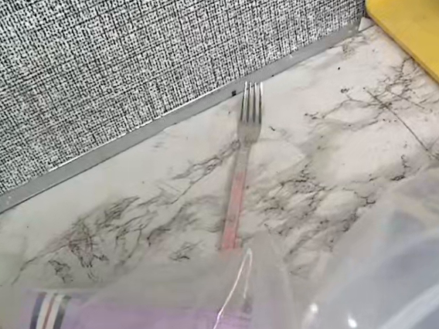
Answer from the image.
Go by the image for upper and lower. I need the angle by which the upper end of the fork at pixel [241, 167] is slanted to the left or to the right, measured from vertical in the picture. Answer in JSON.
{"direction": "right", "degrees": 10}
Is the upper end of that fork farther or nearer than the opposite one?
farther
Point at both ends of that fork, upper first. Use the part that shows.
[256, 82] and [226, 250]
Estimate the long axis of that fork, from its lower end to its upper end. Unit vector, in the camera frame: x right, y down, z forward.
[0.17, -0.79, 0.58]
